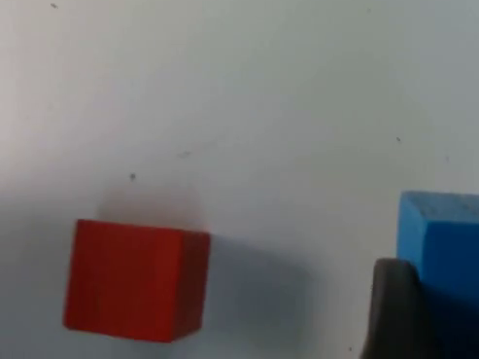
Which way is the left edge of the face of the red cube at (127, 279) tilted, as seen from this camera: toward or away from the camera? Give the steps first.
Normal (right, down, forward): (-0.22, -0.12, -0.97)
Result: Away.
